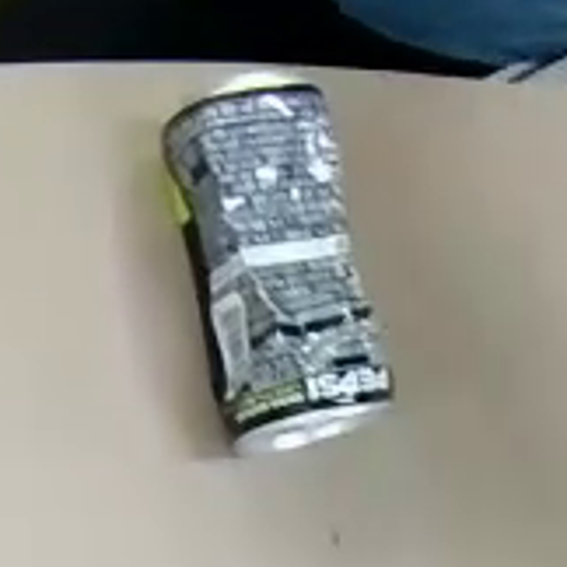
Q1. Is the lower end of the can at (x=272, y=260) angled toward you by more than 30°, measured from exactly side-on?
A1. no

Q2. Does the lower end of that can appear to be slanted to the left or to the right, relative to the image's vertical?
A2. right

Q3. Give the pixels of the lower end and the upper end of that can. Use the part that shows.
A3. (x=317, y=441) and (x=229, y=80)

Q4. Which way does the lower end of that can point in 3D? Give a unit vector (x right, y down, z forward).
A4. [0.25, 0.95, -0.21]

